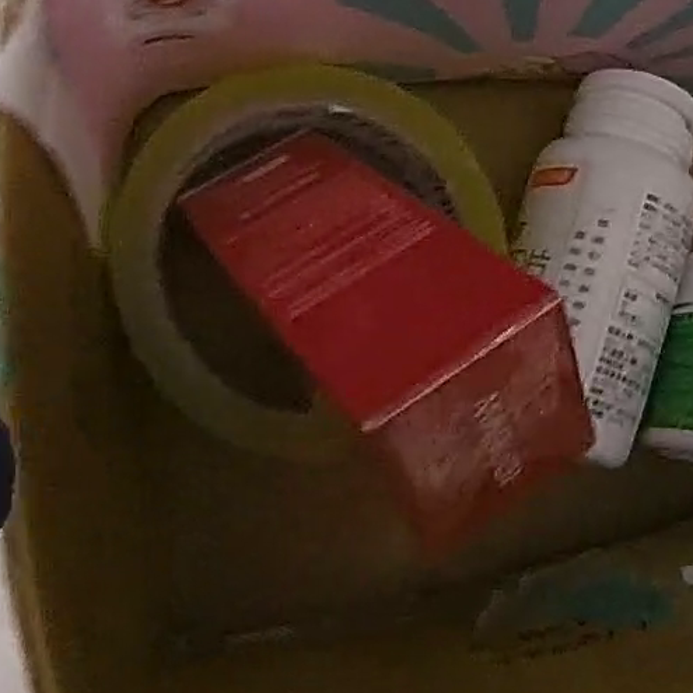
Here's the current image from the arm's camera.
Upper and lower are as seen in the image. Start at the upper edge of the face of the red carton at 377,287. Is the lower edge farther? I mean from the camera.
no
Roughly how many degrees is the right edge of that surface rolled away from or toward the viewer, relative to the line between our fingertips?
toward by 19 degrees
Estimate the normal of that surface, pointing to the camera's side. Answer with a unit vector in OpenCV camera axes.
x=-0.33, y=-0.64, z=-0.69
